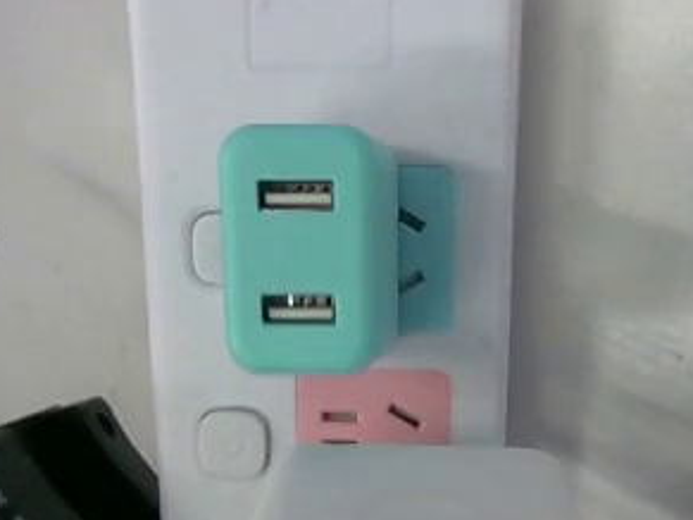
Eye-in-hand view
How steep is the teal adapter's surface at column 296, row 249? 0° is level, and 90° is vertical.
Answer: 43 degrees
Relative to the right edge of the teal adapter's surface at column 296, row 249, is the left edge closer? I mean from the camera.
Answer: nope
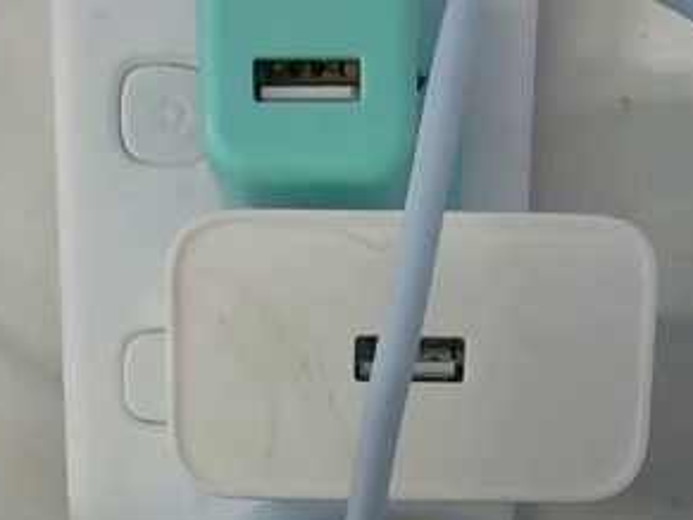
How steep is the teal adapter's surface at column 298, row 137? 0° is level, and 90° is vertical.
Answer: 40 degrees
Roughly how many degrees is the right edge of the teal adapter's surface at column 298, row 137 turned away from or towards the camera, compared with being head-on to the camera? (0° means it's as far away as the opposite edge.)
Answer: 6 degrees towards
